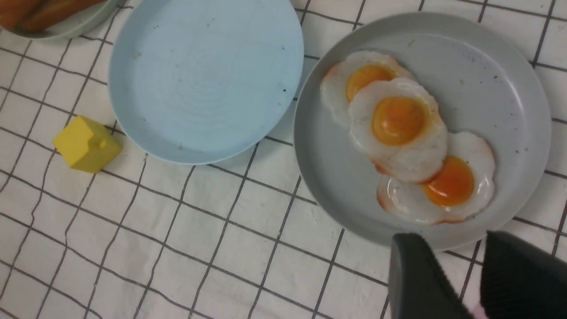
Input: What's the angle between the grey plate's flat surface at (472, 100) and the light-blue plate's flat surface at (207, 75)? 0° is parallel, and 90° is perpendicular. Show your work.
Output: Normal (right, down, forward): (-0.26, -0.21, -0.94)
Other normal: (-0.25, -0.18, -0.95)
Result: 2°.
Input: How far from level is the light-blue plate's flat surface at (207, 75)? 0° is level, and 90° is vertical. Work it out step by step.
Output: Normal (right, down, forward): (-0.25, -0.18, -0.95)
Up: (-0.25, -0.19, -0.95)
Result: 0°.
